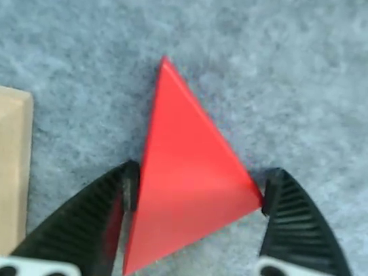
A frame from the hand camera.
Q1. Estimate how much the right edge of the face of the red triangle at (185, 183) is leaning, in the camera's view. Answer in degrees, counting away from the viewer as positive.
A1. 5

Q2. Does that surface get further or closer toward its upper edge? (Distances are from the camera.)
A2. Closer

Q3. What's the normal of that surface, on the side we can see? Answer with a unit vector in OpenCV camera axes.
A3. [0.07, 0.46, -0.88]

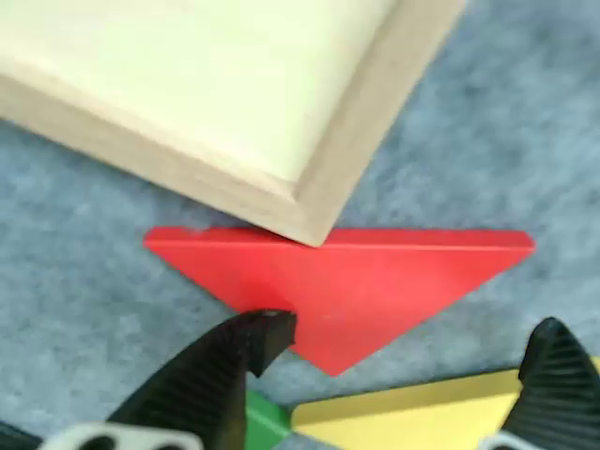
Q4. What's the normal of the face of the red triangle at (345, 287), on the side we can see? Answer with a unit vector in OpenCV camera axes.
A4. [-0.09, 0.59, -0.80]

